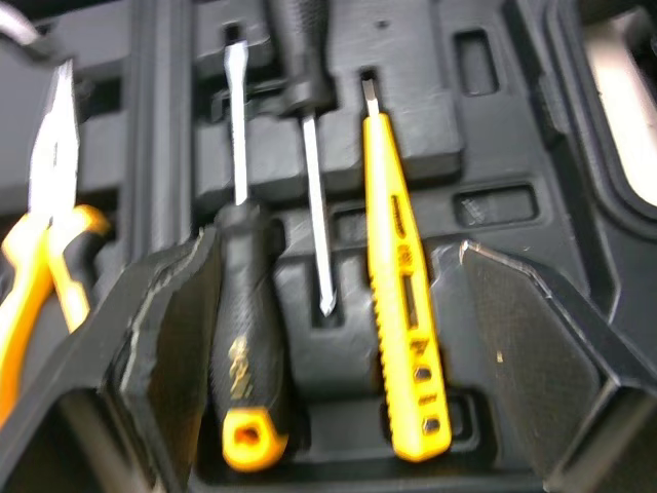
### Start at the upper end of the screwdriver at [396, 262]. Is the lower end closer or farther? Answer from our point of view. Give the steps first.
Ends: lower [424, 461]; upper [368, 73]
Axis, upper to lower (right, down, forward): [0.10, 0.96, -0.24]
Result: Closer

